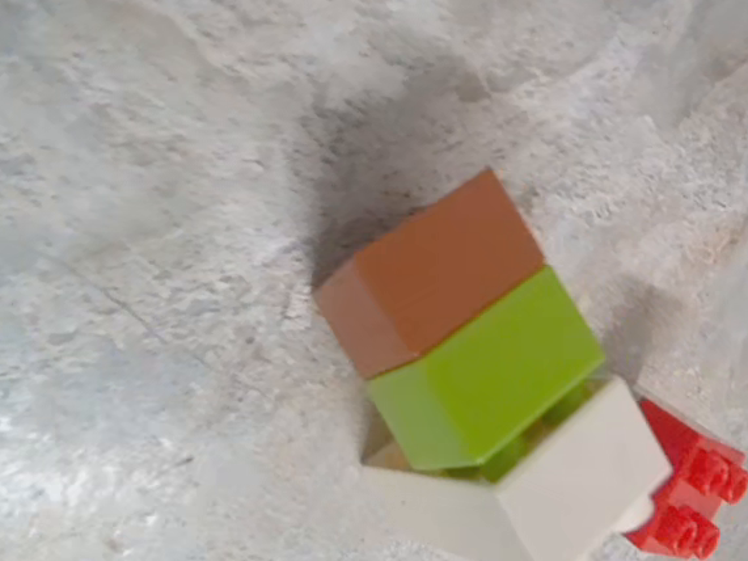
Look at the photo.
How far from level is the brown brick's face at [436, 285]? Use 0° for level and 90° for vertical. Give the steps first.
Normal (right, down, forward): x=0.15, y=-0.20, z=-0.97
Up: x=0.58, y=0.42, z=-0.70
Result: 47 degrees

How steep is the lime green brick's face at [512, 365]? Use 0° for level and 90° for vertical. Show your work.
Normal (right, down, forward): x=0.23, y=-0.10, z=-0.97
Up: x=0.58, y=0.42, z=-0.70
Result: 40 degrees

